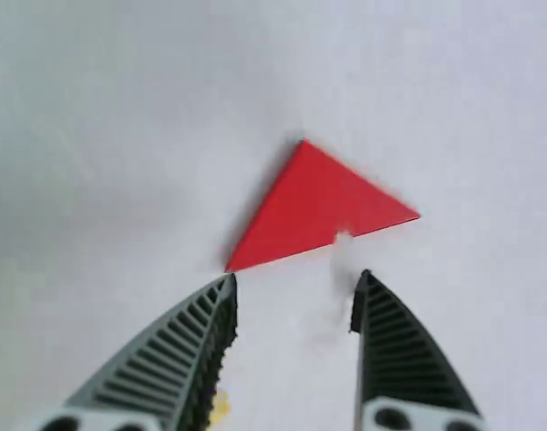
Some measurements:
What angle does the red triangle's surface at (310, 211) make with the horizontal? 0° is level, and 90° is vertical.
1 deg

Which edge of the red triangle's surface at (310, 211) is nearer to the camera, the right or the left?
left

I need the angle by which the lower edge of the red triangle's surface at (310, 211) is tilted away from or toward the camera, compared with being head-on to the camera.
away by 7 deg

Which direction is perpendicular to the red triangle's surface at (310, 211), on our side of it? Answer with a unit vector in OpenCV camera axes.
[0.10, 0.12, -0.99]

